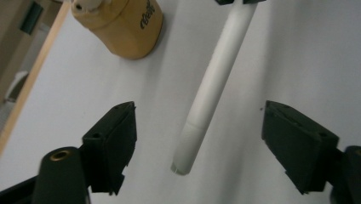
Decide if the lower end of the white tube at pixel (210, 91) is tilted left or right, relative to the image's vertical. left
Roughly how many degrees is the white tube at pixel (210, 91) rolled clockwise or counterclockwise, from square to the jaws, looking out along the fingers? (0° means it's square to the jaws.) clockwise by 24°
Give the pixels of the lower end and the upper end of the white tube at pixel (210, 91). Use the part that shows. (177, 173) and (246, 1)
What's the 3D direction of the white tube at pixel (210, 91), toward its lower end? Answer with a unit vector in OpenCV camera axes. x=-0.38, y=0.92, z=-0.06
